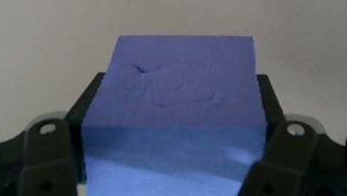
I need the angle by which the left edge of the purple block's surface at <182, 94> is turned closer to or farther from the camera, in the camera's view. 0°
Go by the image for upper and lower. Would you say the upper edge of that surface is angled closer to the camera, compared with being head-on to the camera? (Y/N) N
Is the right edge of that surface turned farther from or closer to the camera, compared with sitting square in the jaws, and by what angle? 3° farther
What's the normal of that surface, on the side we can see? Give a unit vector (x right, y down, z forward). [-0.01, -0.80, -0.61]
